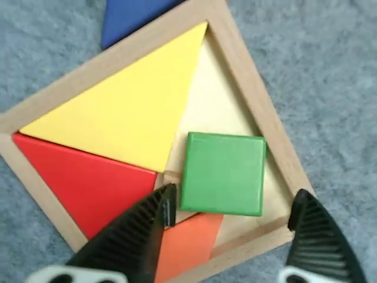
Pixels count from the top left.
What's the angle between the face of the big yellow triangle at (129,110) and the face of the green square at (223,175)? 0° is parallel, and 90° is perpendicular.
7 deg
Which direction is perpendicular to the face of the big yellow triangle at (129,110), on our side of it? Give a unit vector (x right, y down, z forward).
x=-0.03, y=0.16, z=-0.99
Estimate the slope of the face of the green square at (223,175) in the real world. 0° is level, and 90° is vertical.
12 deg
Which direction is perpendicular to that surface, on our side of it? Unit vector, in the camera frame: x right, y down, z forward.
x=-0.06, y=0.03, z=-1.00
